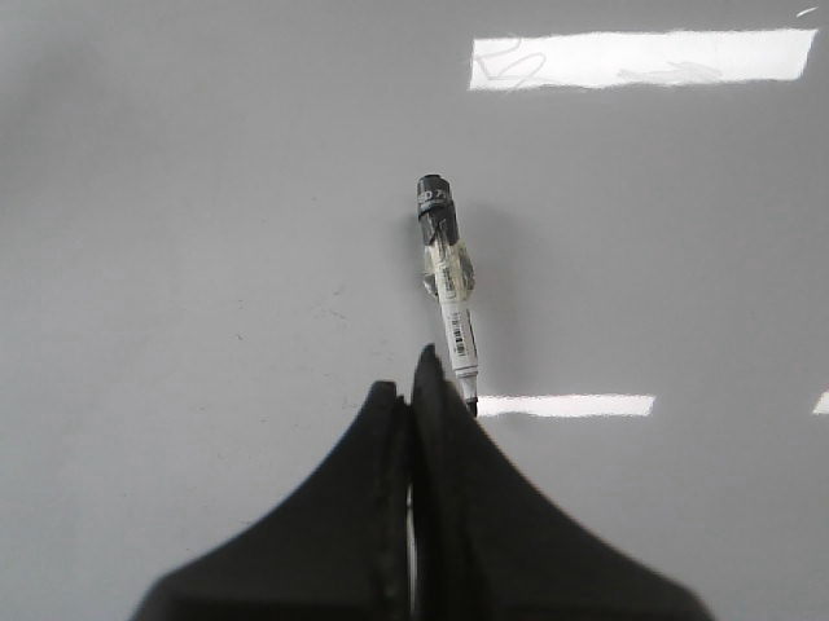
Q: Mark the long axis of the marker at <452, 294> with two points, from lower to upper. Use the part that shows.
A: <474, 414> and <430, 174>
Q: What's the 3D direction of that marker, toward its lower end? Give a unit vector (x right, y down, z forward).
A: (0.18, 0.98, 0.09)
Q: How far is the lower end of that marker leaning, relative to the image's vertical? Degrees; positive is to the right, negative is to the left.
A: 10
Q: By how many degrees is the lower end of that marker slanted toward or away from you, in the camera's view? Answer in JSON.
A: {"direction": "away", "degrees": 4}
